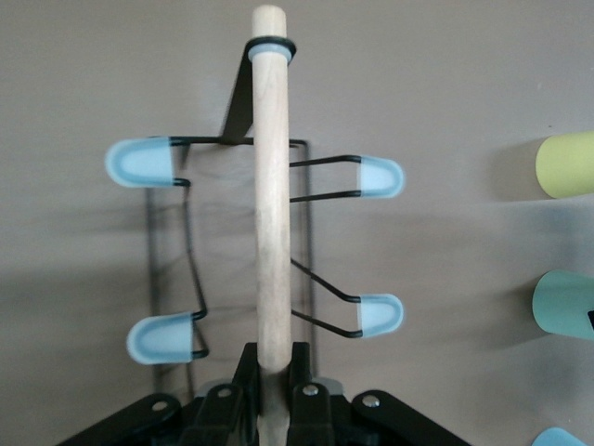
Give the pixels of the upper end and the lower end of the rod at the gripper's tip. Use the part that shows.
<271, 51> and <275, 445>

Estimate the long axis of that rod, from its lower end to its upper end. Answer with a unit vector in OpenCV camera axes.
[0.00, -1.00, -0.05]

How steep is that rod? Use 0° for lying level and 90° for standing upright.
2°

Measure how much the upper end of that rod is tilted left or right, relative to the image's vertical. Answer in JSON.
{"direction": "left", "degrees": 1}

